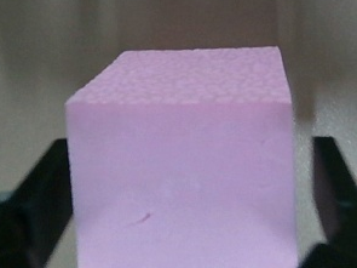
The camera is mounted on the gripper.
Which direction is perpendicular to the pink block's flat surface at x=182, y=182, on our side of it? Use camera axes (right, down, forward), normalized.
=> (-0.14, 0.35, -0.92)
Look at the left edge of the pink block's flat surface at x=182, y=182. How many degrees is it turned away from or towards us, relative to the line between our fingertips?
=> Away from us by 3 degrees.
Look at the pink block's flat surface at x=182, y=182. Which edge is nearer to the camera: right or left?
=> The right edge.
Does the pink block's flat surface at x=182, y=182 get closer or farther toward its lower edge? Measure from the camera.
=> Farther.
